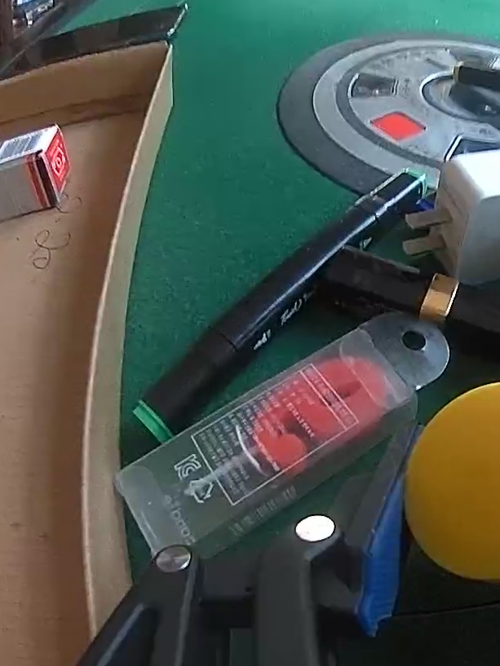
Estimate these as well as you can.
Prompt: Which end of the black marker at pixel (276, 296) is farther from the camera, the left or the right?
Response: right

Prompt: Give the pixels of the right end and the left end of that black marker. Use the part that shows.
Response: (418, 173) and (147, 430)

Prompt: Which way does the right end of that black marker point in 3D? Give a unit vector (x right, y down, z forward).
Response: [0.69, -0.65, 0.31]

